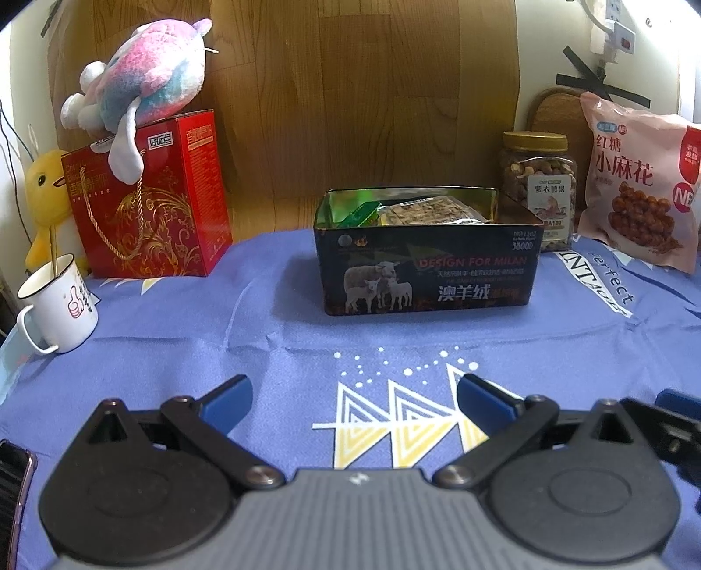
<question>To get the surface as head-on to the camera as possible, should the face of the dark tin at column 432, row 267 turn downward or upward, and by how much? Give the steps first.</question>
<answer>Normal (right, down, forward): [-0.01, 0.52, -0.85]
Result: Turn it up by 29°.</answer>
